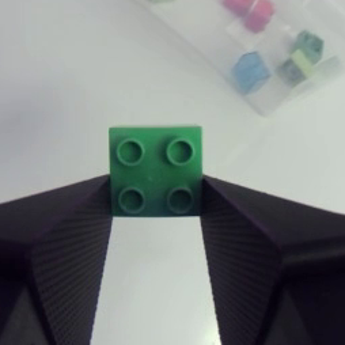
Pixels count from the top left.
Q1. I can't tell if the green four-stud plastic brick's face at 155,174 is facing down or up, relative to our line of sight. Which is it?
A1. Down

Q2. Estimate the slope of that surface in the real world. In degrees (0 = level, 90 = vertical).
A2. 24°

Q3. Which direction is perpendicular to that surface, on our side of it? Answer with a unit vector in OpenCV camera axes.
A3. x=0.03, y=0.20, z=-0.98

